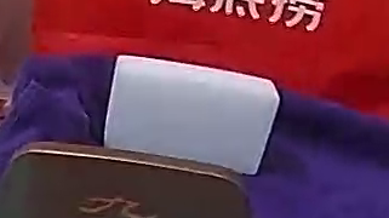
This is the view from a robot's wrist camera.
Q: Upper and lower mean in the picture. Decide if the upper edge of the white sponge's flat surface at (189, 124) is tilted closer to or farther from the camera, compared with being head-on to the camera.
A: Closer to the camera
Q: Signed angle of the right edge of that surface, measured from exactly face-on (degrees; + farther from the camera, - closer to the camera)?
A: 4
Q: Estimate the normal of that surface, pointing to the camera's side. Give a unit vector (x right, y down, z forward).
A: (0.07, 0.32, -0.94)
